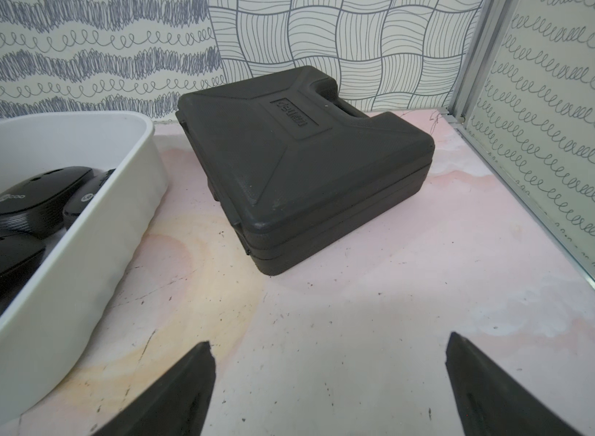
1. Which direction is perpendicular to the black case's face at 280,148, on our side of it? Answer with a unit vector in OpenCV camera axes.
[-0.07, -0.67, -0.74]
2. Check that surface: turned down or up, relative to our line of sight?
up
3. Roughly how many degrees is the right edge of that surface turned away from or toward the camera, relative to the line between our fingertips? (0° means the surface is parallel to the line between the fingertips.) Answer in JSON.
{"direction": "away", "degrees": 1}
